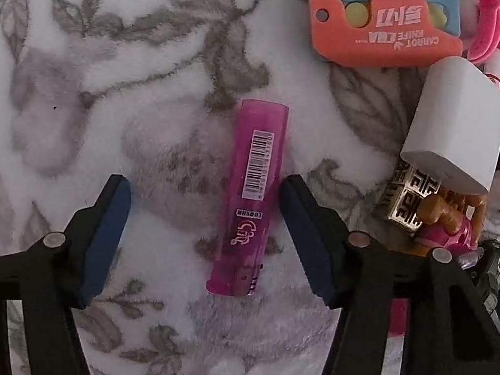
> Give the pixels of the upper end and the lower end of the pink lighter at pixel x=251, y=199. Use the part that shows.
x=264, y=100 and x=234, y=297
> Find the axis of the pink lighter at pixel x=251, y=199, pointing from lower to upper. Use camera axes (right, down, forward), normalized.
[0.14, -0.99, -0.08]
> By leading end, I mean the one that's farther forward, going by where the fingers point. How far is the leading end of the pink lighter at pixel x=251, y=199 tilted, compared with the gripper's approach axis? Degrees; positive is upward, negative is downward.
65
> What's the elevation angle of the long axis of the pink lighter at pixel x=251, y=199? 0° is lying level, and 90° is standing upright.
0 deg
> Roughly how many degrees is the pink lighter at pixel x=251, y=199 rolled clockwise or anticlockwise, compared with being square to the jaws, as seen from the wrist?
9 deg clockwise
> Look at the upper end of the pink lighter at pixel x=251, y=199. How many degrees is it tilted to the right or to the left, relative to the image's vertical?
9 deg to the right
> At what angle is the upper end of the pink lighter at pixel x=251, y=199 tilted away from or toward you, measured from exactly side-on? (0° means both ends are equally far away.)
8 deg toward me
